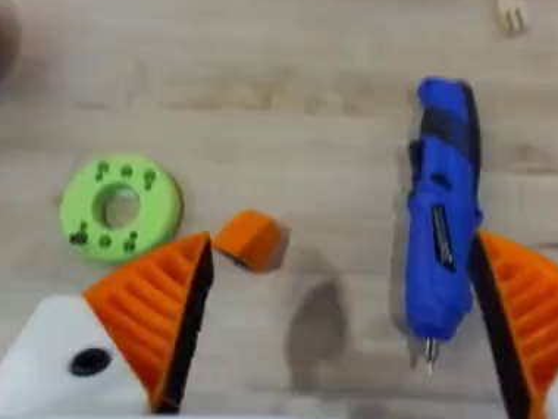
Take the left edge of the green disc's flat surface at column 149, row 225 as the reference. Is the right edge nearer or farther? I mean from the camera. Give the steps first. Normal (right, down, forward): x=-0.13, y=-0.26, z=-0.96
Result: nearer
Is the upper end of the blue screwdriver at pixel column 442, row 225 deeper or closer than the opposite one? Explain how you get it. Ends: upper column 453, row 78; lower column 432, row 373
Axis, lower to upper (right, down, forward): x=0.16, y=-0.95, z=0.29
Result: deeper
